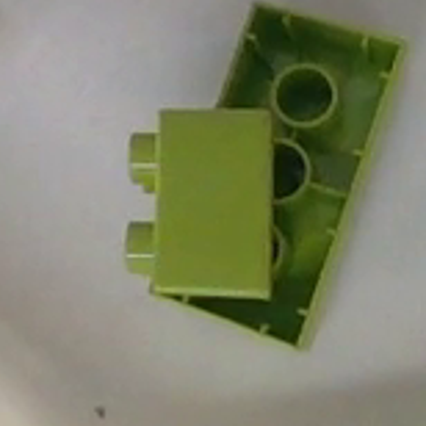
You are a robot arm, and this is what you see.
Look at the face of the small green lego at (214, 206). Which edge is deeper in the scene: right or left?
left

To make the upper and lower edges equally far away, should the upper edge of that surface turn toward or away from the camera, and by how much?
turn it toward the camera by 8°

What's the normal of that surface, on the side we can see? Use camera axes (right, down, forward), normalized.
[-0.16, -0.13, -0.98]

